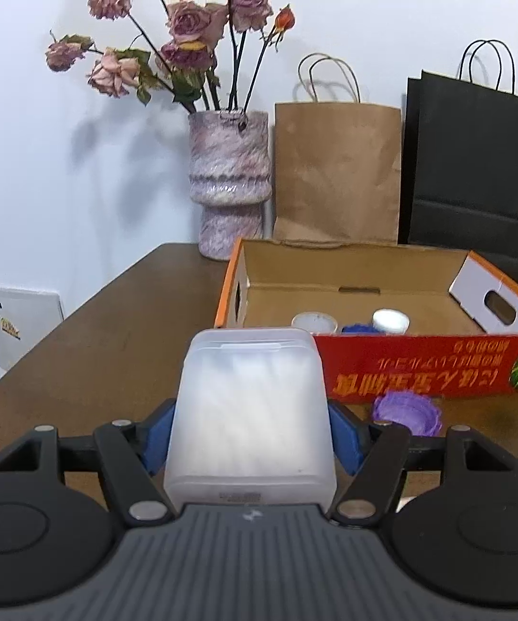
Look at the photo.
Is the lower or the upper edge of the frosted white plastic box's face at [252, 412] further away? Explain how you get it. Normal (right, down, forward): [0.01, -0.84, -0.54]
Result: Upper.
